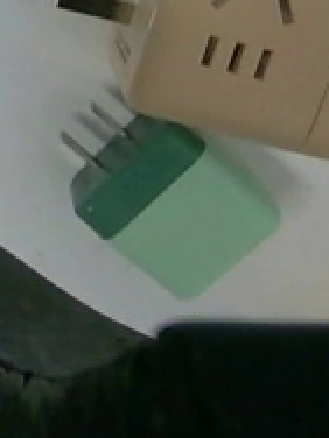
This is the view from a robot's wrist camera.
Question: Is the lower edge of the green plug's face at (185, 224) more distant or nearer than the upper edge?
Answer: More distant.

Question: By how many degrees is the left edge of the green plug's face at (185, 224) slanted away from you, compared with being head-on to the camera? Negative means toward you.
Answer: -12

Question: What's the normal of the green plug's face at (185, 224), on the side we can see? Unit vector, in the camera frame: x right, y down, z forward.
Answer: (0.17, 0.45, -0.88)

